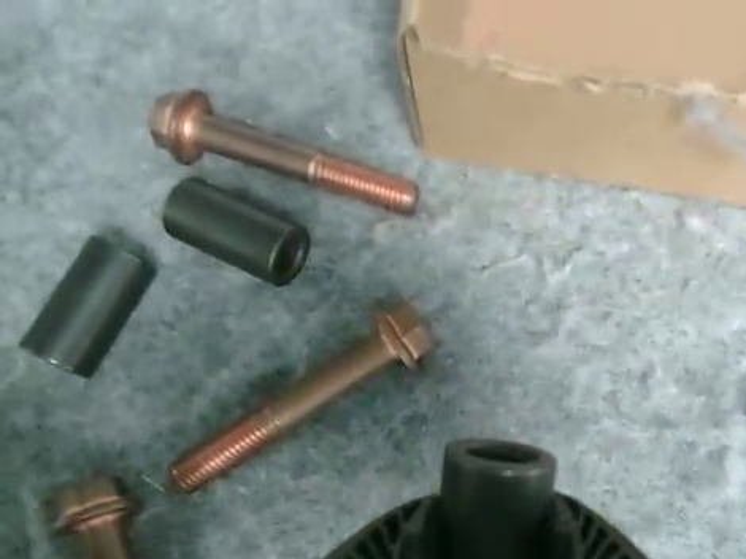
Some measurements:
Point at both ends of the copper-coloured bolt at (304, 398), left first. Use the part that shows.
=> (172, 484) and (423, 320)
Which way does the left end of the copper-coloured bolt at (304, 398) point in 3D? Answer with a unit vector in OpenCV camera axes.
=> (-0.83, 0.55, -0.03)
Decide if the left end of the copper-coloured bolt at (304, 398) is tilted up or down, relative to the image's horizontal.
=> down
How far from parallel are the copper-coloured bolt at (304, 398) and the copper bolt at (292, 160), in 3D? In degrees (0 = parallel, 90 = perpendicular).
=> 52°
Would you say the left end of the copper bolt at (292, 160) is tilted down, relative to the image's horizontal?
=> no
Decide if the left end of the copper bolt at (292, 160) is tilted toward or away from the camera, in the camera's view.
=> away from the camera
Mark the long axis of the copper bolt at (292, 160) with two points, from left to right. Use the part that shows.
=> (150, 115) and (417, 200)
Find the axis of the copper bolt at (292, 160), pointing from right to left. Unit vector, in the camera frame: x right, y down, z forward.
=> (-0.93, -0.28, 0.22)
